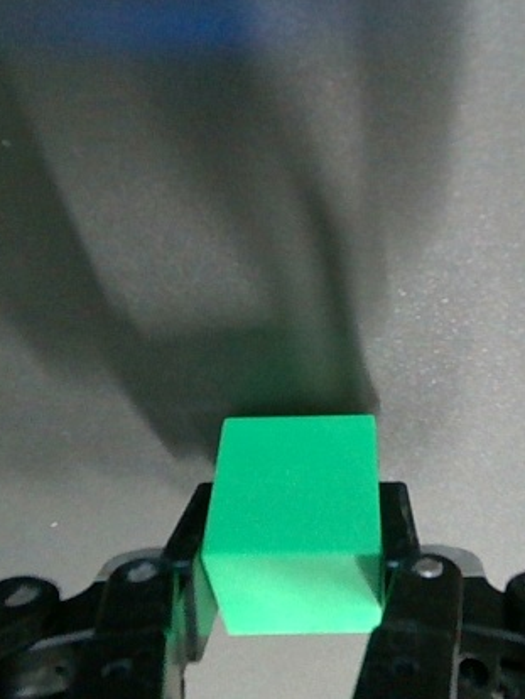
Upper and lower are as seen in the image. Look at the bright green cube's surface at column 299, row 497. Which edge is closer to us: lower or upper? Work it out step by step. Normal (right, down, forward): (-0.08, -0.71, -0.70)
Result: Lower
